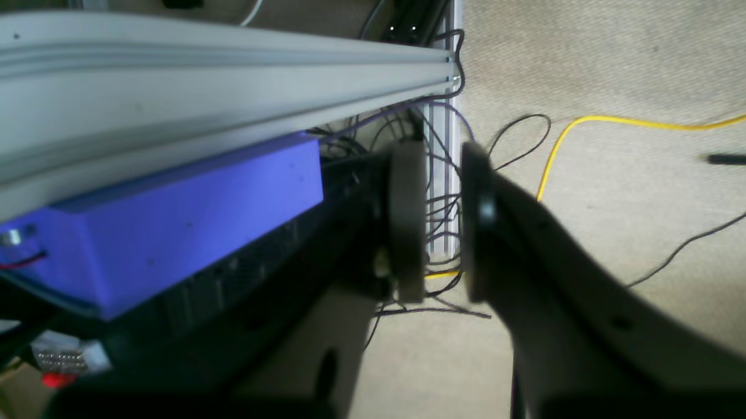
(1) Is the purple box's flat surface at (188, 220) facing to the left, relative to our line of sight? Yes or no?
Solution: no
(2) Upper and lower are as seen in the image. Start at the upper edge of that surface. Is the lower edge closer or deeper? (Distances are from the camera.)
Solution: deeper
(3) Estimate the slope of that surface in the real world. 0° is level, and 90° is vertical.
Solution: 84°
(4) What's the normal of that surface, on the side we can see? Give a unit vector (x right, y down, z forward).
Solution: (0.88, 0.11, -0.45)
